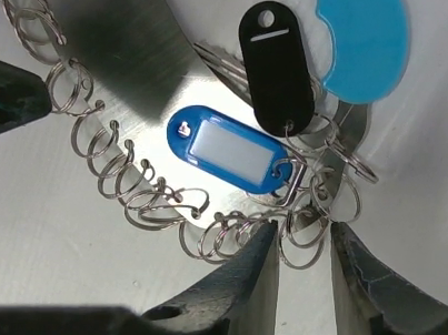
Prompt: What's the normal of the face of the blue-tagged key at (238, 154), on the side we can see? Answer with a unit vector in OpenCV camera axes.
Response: x=-0.32, y=0.16, z=-0.93

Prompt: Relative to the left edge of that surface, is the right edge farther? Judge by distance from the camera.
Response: No

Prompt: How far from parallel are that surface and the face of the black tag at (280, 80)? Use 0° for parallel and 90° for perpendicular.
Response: 4°

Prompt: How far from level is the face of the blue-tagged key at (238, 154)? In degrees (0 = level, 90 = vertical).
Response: 4°

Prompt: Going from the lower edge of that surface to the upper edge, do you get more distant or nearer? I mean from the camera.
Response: Nearer

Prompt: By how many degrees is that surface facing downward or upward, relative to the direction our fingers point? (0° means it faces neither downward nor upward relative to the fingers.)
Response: Up by 40°

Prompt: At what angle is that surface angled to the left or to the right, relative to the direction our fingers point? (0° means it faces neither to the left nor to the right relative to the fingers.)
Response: Left by 11°

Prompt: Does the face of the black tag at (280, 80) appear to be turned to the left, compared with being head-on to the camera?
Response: Yes

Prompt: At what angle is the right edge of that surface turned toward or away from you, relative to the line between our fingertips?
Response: Toward by 12°

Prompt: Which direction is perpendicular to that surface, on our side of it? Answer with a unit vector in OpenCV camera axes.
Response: x=-0.39, y=0.16, z=-0.91

